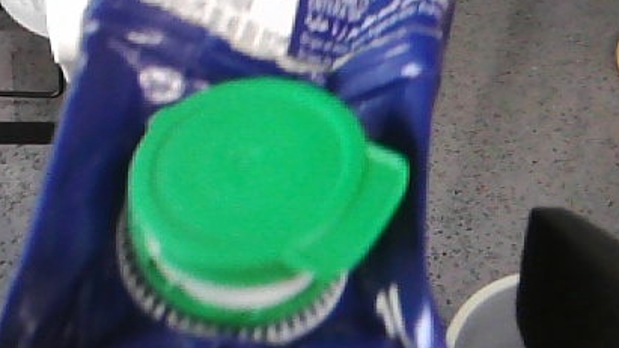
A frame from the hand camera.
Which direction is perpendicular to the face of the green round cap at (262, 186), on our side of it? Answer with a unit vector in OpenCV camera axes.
(0.01, -0.56, -0.83)
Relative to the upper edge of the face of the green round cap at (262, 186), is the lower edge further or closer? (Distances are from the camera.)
Closer.
